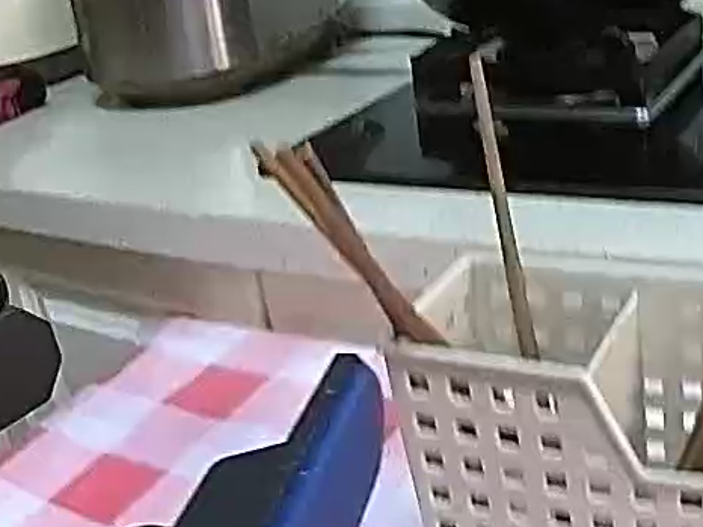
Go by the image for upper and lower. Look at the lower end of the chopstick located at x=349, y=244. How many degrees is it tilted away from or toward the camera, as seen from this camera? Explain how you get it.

Ends: lower x=434, y=353; upper x=268, y=133
Axis, upper to lower (right, down, forward): x=0.46, y=0.59, z=0.66
Result: 41 degrees away

